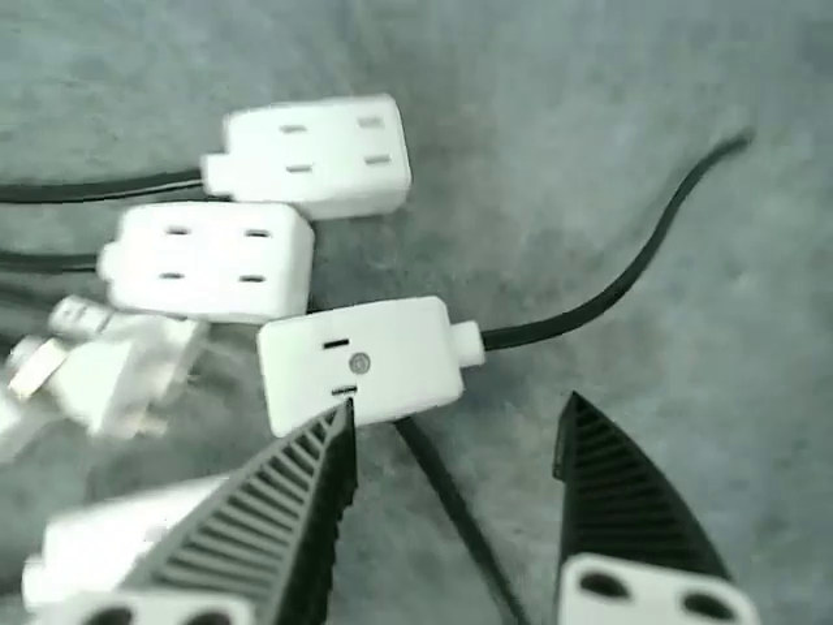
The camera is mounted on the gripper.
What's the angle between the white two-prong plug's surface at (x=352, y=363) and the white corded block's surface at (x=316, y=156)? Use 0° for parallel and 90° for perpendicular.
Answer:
5 deg
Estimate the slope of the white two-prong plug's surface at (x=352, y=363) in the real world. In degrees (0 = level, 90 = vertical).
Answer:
3 deg
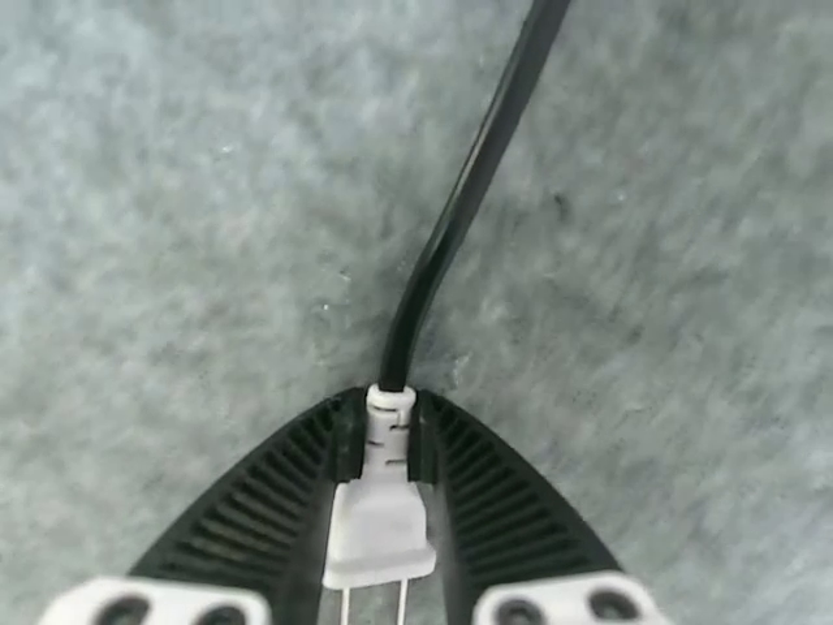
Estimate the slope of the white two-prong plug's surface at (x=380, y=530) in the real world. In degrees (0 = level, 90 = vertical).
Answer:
14 deg
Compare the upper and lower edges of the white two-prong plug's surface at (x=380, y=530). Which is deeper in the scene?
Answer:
the lower edge
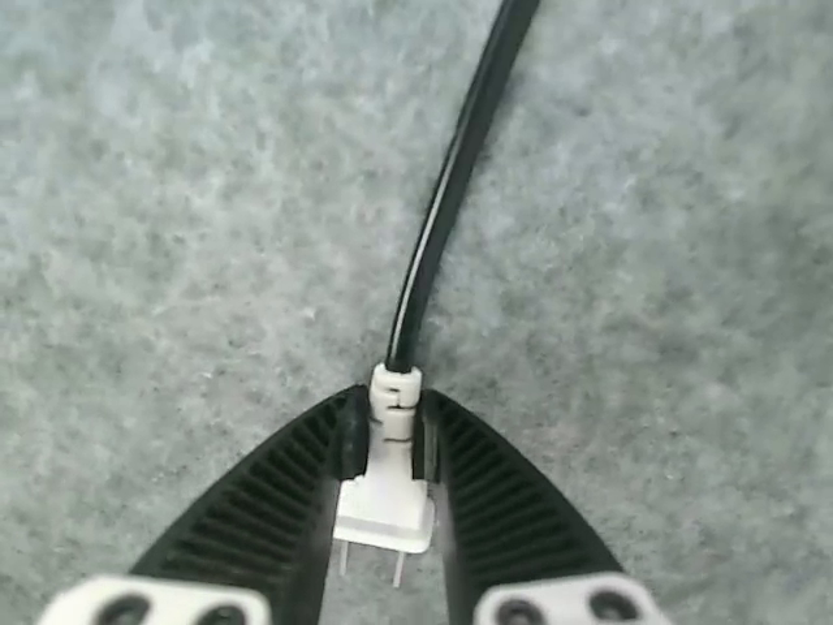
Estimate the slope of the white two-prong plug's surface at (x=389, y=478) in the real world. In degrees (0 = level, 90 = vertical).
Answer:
3 deg
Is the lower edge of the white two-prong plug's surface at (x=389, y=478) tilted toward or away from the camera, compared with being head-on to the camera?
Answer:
away from the camera
